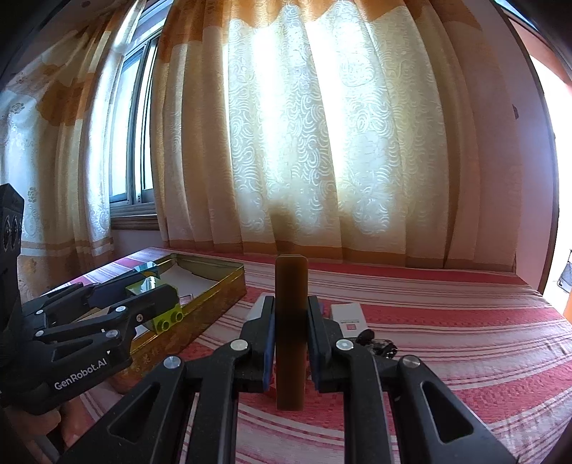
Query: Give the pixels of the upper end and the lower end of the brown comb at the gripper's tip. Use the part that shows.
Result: (291, 242) and (291, 411)
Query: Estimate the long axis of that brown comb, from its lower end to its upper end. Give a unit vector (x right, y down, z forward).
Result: x=0.00, y=-0.99, z=0.13
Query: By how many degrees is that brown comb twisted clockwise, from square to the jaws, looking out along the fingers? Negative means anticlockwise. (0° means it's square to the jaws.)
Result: -1
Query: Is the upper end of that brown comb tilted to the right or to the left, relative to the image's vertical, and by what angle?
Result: 0 degrees
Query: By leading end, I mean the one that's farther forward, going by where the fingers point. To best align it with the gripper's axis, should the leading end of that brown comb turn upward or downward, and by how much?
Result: turn it 71 degrees down
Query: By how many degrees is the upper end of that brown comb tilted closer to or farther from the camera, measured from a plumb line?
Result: 20 degrees farther
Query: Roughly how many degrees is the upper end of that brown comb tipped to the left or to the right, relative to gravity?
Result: 1 degree right
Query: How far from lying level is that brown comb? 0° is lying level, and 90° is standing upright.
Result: 70 degrees
